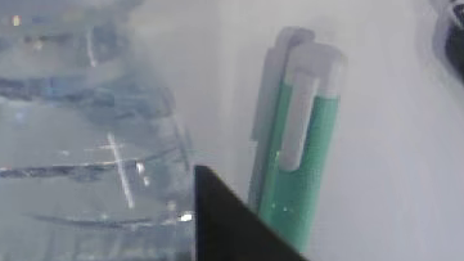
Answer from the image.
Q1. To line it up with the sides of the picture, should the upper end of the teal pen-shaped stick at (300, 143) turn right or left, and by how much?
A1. turn it 11 degrees left

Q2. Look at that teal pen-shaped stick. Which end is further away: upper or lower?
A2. lower

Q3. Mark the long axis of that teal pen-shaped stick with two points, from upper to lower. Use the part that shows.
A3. (320, 44) and (280, 244)

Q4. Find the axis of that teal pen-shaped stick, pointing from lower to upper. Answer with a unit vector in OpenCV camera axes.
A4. [0.15, -0.87, -0.46]

